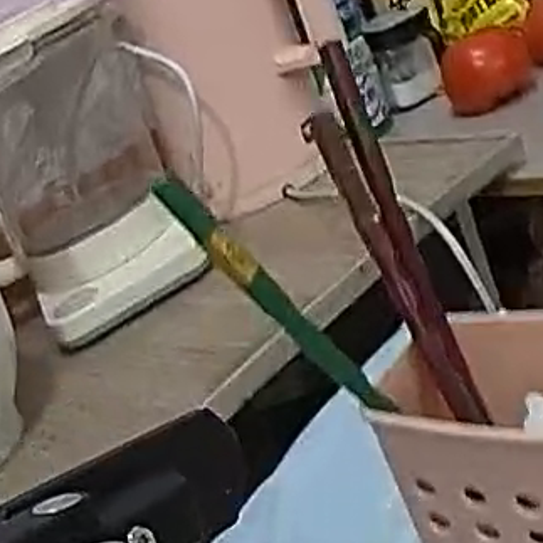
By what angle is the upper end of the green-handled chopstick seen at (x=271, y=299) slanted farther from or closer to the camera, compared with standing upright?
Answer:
0 deg.
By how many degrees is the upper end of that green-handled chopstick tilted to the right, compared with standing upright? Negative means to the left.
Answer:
-20
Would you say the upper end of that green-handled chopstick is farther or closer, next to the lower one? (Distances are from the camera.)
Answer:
Closer.
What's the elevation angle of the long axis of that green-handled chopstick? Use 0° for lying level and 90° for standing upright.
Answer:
70 deg.
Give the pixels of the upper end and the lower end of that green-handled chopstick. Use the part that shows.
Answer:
(x=158, y=177) and (x=390, y=417)
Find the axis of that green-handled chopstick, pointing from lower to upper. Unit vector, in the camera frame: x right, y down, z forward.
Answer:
x=-0.66, y=-0.66, z=-0.36
